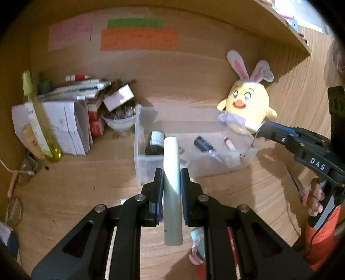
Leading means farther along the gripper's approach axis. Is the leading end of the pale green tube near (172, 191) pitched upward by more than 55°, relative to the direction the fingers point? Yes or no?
No

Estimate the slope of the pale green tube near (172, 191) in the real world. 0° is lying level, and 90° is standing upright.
15°

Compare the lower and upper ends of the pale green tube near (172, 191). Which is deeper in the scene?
Upper

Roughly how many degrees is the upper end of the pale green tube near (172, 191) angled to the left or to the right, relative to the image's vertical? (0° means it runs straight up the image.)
Left by 1°

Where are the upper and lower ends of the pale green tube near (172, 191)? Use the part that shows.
(171, 136) and (173, 246)

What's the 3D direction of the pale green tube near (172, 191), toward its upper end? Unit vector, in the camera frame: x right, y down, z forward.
x=-0.02, y=-0.82, z=0.58

